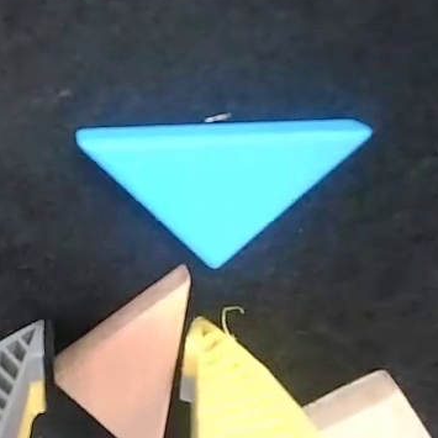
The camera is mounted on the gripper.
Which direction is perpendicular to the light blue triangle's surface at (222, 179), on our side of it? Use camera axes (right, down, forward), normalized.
(0.19, 0.38, -0.90)
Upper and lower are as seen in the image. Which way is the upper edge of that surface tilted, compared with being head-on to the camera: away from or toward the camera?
Toward.
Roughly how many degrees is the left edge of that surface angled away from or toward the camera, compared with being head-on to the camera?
Toward by 12°.
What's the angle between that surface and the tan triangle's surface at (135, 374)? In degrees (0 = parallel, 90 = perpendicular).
3°.
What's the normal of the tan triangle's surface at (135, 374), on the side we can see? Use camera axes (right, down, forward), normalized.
(0.24, 0.37, -0.90)
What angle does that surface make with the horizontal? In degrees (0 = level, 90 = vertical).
3°.
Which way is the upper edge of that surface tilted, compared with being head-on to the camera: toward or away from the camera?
Toward.
